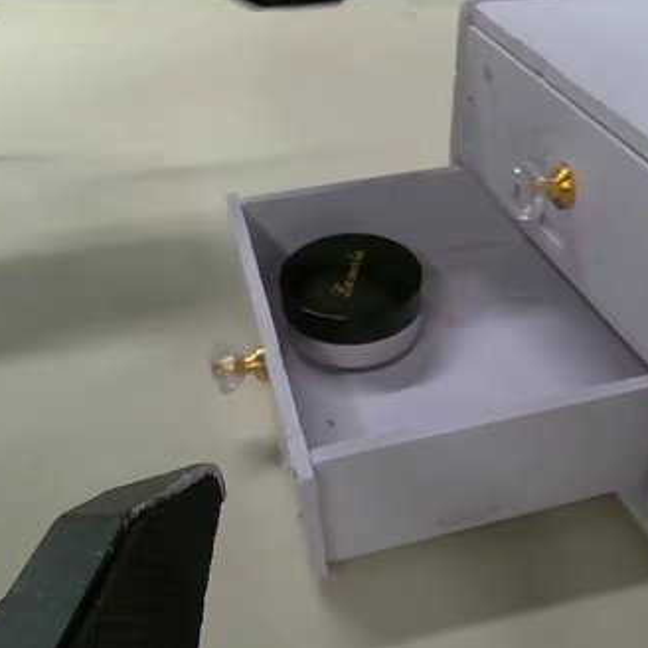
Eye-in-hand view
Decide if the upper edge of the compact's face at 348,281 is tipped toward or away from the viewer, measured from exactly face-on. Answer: Away.
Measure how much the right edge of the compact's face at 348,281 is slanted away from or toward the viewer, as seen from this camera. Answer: Toward by 1 degree.
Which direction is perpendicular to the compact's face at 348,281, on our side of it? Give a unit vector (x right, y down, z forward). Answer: (-0.04, -0.72, -0.69)
